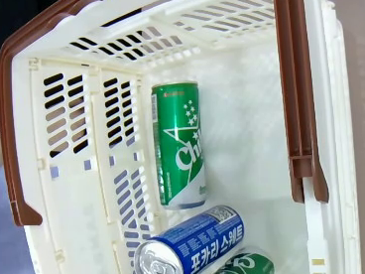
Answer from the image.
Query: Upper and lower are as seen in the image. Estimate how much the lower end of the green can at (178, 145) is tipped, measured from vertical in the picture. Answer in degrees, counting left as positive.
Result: -6
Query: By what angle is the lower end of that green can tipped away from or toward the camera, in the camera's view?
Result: 2 degrees toward
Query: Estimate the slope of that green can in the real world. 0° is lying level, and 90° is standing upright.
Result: 2 degrees
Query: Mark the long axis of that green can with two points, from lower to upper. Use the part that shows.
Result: (186, 208) and (173, 83)
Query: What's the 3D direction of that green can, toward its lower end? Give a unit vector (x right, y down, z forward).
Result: (0.11, 0.99, -0.06)
